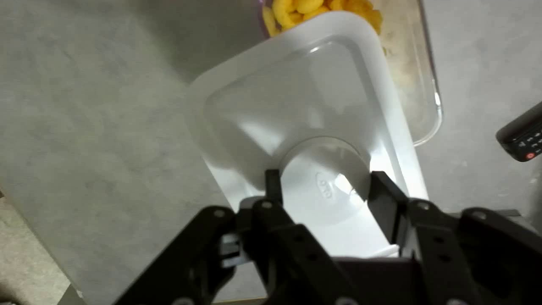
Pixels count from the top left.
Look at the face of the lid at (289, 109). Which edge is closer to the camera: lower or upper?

Upper.

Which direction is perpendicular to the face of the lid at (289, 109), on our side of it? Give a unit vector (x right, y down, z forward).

x=-0.03, y=0.39, z=-0.92

